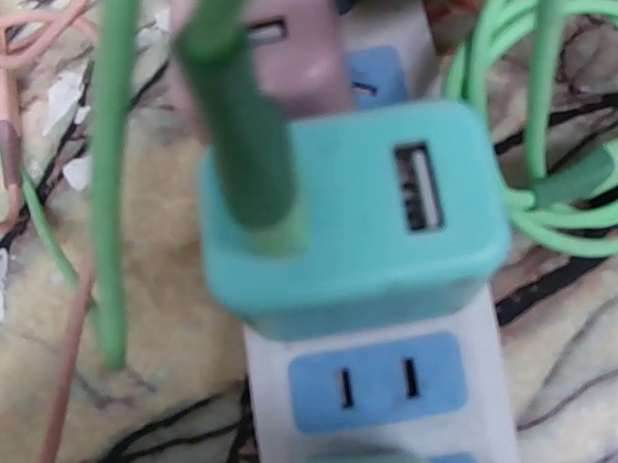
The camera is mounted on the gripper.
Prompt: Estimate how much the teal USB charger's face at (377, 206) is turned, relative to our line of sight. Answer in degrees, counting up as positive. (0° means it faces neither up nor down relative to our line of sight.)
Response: 16

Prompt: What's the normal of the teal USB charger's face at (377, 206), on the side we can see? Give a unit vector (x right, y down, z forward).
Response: [-0.12, -0.23, -0.96]

